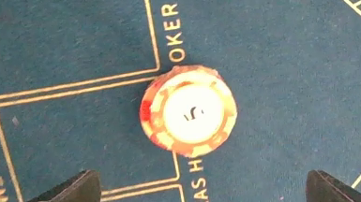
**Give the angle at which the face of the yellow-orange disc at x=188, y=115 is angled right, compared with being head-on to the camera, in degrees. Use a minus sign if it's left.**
3

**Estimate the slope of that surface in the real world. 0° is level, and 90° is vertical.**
1°

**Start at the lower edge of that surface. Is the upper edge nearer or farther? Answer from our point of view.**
nearer

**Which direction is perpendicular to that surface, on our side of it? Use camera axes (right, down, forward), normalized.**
x=0.04, y=0.20, z=-0.98

